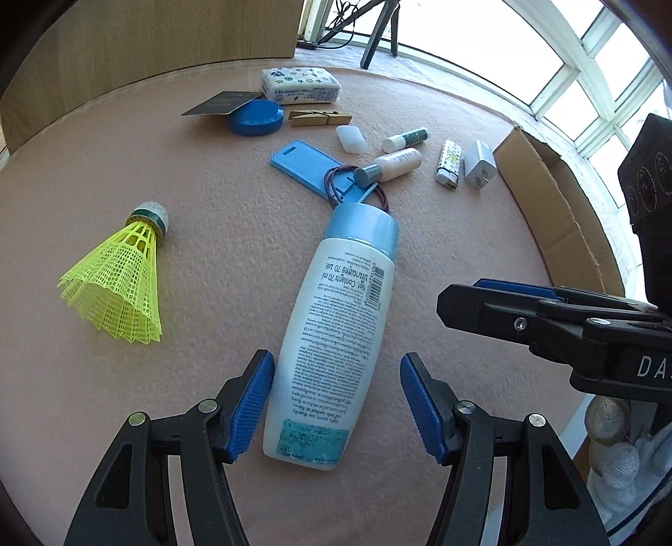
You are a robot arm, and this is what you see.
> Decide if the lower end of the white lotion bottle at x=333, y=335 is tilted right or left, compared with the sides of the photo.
left
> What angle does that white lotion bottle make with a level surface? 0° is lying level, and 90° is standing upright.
6 deg
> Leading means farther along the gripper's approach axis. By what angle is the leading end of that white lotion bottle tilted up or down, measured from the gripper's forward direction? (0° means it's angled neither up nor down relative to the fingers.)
up by 57 deg
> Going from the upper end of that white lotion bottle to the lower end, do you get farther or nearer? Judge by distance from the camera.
nearer
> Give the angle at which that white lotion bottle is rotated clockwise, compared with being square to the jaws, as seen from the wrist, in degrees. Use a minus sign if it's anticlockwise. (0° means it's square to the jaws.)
17
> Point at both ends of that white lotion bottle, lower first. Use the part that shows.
x=298, y=464 and x=366, y=204
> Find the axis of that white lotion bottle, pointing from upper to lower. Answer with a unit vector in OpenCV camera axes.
x=-0.25, y=0.90, z=-0.35
